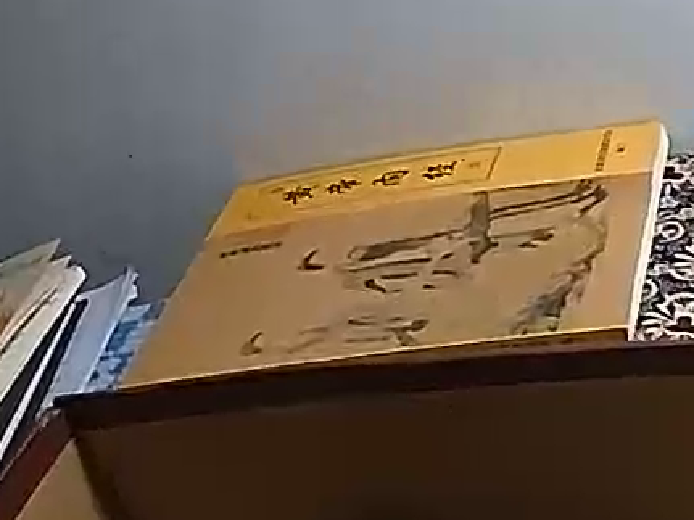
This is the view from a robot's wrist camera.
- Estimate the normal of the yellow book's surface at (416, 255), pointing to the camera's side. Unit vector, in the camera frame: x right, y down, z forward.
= x=-0.33, y=-0.81, z=-0.49
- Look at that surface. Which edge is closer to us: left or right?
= right
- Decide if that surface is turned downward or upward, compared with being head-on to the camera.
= up
